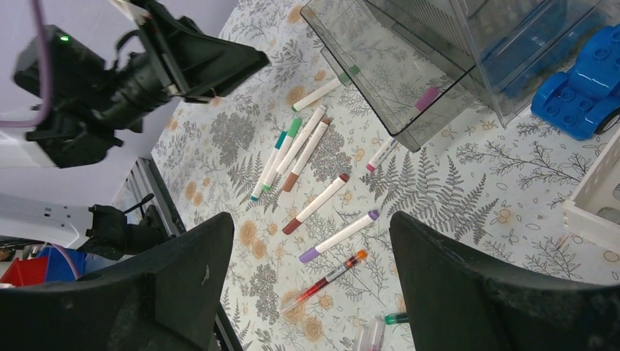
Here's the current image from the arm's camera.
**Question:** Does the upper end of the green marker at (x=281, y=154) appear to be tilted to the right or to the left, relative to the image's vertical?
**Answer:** To the right

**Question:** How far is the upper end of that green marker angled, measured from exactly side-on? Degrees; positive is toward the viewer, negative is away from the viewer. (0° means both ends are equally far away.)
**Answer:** 0

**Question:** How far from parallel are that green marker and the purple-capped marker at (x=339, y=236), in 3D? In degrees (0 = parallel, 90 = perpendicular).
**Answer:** 35°

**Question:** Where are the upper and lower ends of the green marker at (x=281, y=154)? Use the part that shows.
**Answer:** (x=299, y=118) and (x=264, y=190)

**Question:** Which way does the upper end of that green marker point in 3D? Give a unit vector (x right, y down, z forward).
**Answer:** [0.44, -0.90, -0.02]

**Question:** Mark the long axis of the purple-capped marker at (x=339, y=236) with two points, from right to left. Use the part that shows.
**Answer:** (x=378, y=212) and (x=300, y=260)

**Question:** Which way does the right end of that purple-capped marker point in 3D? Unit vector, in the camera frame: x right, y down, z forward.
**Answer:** [0.72, -0.55, -0.42]

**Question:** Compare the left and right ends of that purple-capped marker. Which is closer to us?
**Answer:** The right end

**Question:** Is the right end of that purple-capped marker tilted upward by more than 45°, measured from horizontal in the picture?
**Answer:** No

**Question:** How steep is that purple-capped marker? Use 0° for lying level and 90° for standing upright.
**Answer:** 1°

